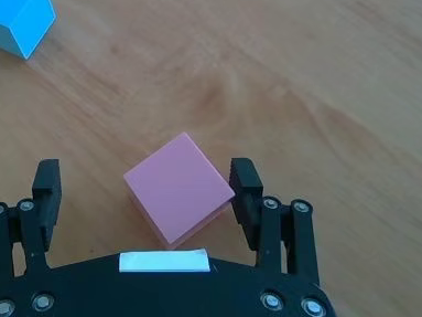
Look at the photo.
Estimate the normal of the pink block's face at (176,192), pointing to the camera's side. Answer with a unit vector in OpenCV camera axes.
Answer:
(0.11, -0.28, -0.95)
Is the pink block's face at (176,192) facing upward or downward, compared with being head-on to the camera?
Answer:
Up.
